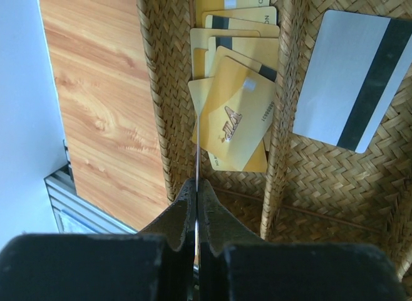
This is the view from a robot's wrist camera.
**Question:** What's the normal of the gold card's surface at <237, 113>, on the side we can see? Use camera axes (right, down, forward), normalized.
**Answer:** [-0.44, 0.47, -0.76]

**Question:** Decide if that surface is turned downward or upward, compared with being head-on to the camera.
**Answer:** Down.

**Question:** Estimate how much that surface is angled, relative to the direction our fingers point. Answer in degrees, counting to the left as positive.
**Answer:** 28

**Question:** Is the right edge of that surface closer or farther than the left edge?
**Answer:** Closer.

